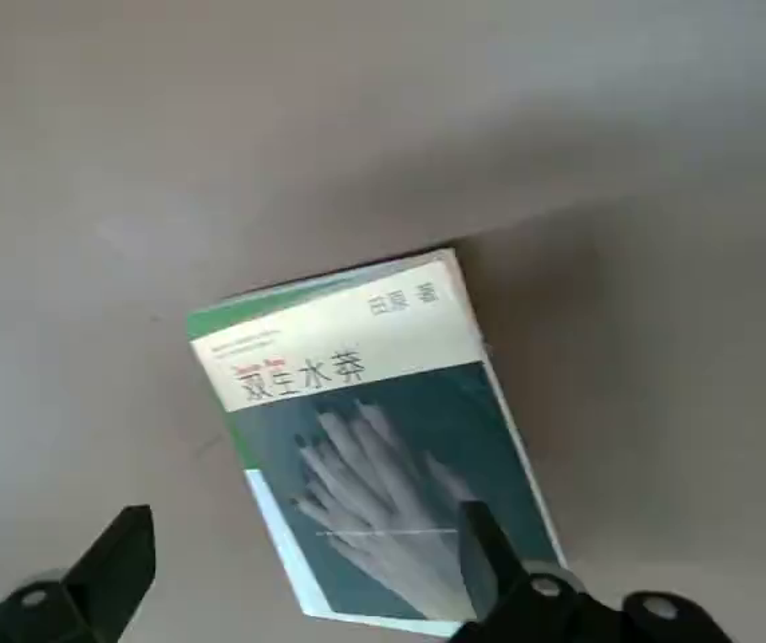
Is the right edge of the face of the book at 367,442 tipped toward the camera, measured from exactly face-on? Yes.
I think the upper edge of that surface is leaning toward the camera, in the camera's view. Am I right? Yes.
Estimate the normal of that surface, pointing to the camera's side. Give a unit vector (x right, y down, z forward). x=-0.37, y=0.38, z=-0.85
